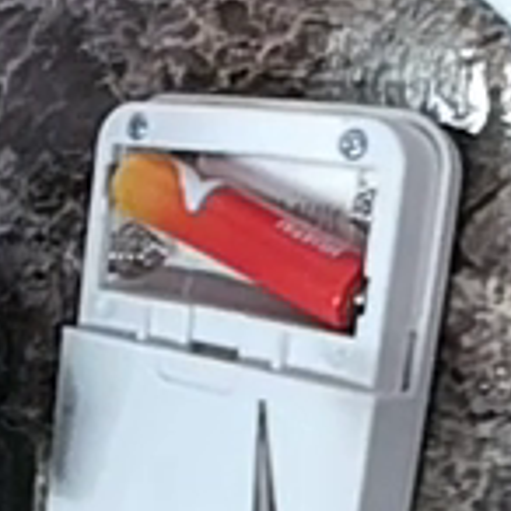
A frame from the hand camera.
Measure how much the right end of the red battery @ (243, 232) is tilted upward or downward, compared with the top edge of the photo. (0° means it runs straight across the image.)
downward by 27°
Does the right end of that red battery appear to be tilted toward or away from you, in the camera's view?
toward me
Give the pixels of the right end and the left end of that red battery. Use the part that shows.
(369, 297) and (116, 170)
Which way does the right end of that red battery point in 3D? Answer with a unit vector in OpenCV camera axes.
x=0.74, y=0.39, z=-0.54
